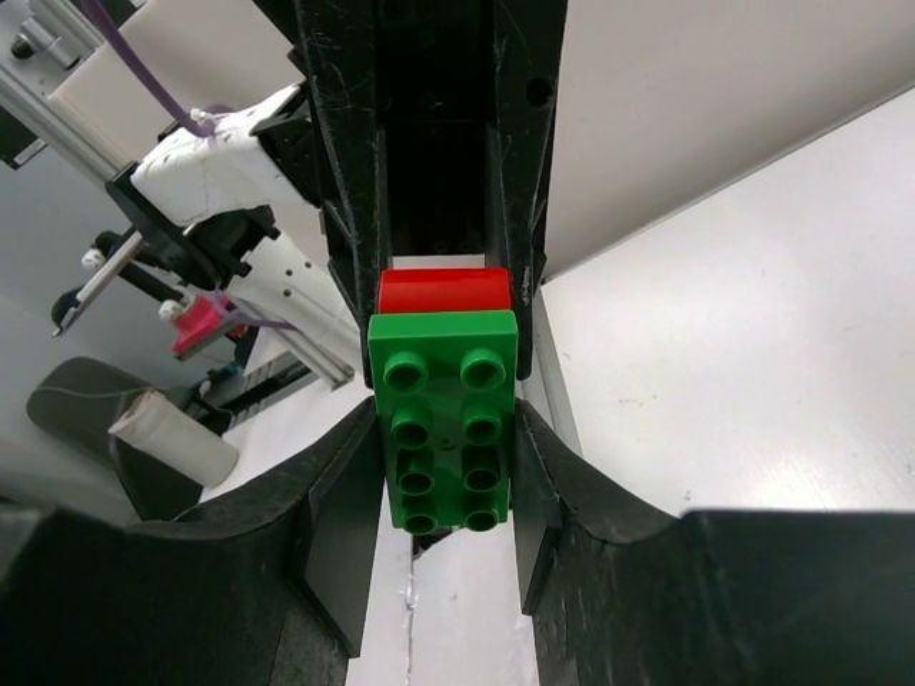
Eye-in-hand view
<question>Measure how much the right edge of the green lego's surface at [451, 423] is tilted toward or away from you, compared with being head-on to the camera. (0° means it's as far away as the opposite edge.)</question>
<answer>away by 2 degrees</answer>
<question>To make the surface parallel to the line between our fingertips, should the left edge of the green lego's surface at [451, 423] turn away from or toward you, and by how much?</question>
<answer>turn it away from me by 4 degrees</answer>
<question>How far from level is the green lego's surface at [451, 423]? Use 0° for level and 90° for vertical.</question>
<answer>84 degrees</answer>
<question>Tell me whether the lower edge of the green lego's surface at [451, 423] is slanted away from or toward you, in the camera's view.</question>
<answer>away</answer>
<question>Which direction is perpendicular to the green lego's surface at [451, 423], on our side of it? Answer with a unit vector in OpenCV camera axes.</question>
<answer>(0.04, 0.53, -0.85)</answer>
